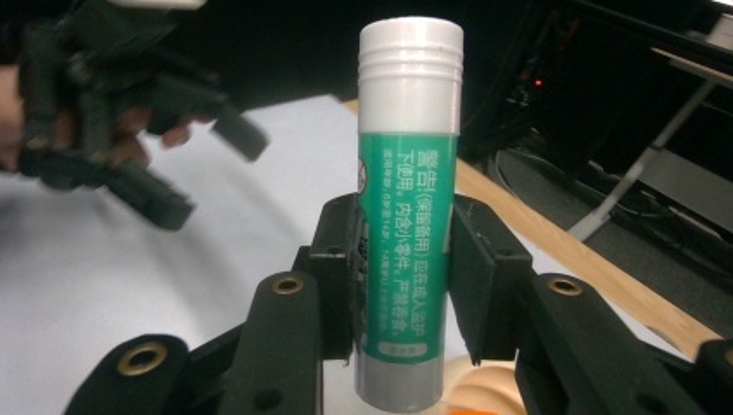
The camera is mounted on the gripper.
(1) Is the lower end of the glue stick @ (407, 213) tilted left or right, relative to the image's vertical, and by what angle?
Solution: 2 degrees left
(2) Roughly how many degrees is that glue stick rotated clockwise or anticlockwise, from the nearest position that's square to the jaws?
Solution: 1 degree clockwise
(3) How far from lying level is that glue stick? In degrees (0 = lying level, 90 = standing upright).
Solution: 53 degrees
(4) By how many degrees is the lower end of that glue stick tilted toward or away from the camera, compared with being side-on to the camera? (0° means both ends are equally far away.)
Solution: 10 degrees away
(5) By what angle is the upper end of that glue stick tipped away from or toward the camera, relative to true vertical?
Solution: 31 degrees away
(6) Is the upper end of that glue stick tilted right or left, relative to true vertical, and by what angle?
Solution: 26 degrees left
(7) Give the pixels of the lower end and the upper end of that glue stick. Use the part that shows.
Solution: (400, 411) and (413, 18)
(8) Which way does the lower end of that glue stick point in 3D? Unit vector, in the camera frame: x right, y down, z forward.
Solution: x=-0.02, y=0.99, z=0.12
